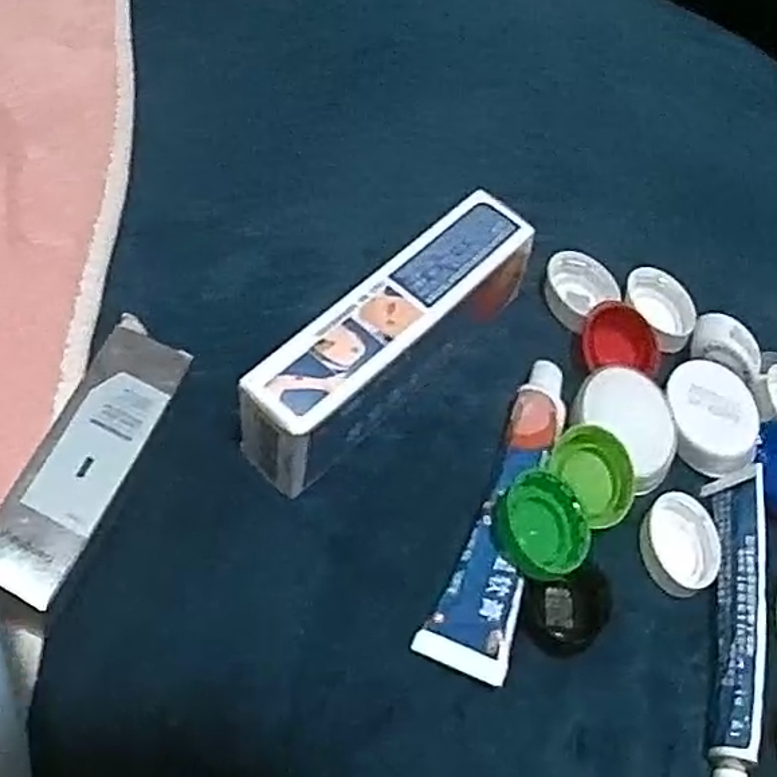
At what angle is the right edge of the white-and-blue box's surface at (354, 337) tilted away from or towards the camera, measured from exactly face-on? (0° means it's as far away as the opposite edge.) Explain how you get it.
Normal (right, down, forward): (0.15, -0.57, -0.81)
Result: 8 degrees away from the camera

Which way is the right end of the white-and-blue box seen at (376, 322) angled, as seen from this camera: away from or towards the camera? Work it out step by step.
Ends: right (501, 195); left (242, 450)
Axis, left to right (right, down, forward): (0.62, -0.58, 0.53)
Result: away from the camera

